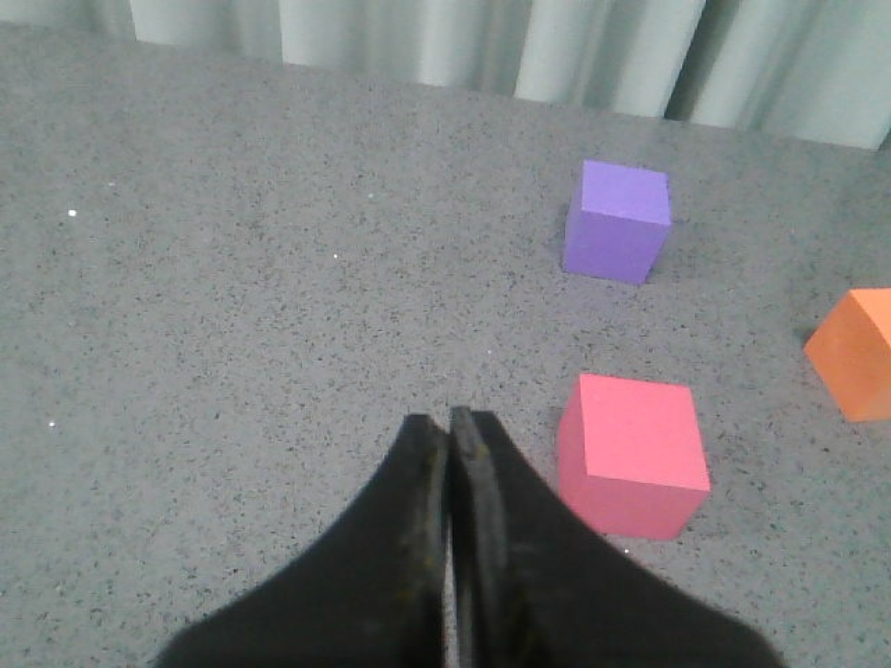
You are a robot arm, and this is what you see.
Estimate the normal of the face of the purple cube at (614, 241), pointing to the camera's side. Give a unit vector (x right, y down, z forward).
[-0.16, 0.75, -0.64]

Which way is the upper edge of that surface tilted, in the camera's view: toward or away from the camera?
toward the camera

